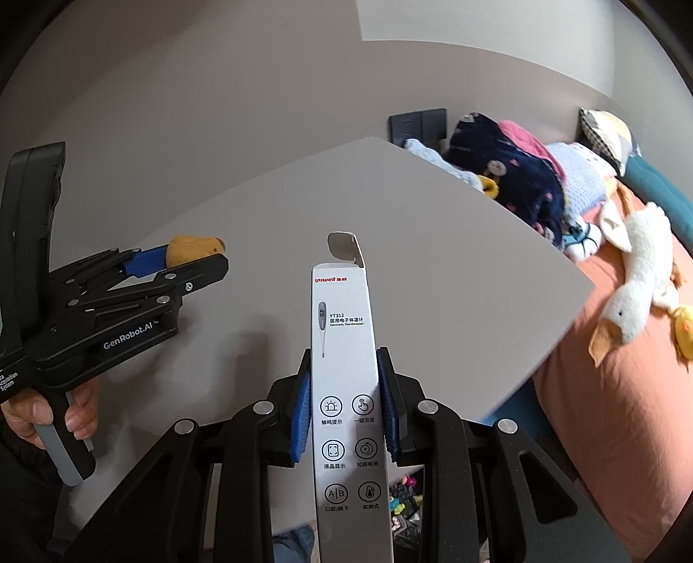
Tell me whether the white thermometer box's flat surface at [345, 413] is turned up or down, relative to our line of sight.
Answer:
up
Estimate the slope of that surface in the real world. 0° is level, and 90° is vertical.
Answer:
9°
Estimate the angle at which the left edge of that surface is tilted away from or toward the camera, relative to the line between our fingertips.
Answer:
toward by 1°
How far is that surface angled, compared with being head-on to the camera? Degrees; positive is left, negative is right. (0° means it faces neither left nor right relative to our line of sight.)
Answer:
-2
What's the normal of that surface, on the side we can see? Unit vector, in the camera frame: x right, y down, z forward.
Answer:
(0.03, -0.61, -0.79)
